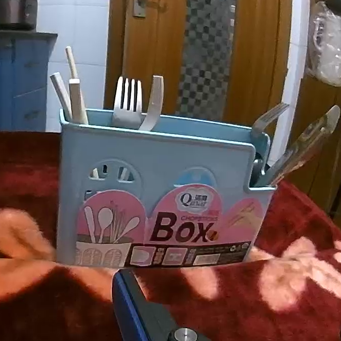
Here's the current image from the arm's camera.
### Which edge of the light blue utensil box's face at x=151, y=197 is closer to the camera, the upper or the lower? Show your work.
Normal (right, down, forward): (0.29, 0.38, -0.88)
Result: the upper edge

